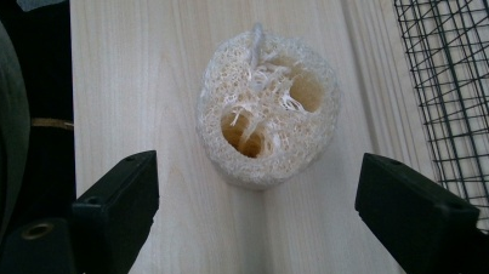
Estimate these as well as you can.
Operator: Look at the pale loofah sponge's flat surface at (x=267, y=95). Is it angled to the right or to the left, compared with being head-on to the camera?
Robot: to the right
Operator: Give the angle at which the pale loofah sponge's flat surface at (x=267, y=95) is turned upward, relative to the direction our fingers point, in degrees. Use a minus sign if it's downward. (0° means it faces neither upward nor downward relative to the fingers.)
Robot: 20
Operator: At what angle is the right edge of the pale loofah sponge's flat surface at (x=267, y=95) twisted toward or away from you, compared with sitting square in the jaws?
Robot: away from me by 4 degrees
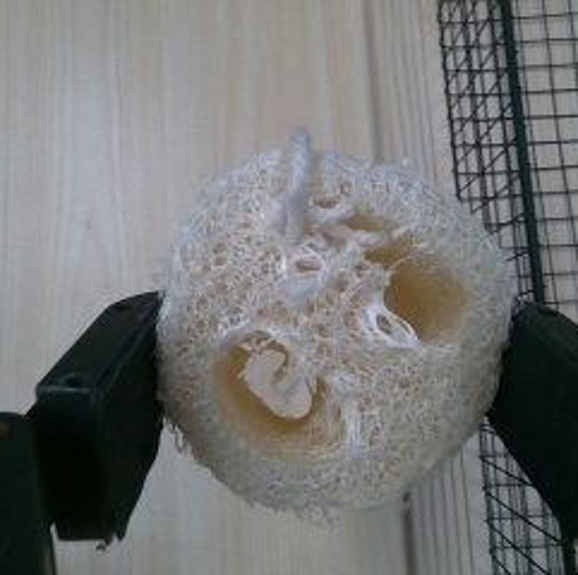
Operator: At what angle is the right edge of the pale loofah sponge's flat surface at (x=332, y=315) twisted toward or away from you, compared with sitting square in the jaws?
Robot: away from me by 1 degree
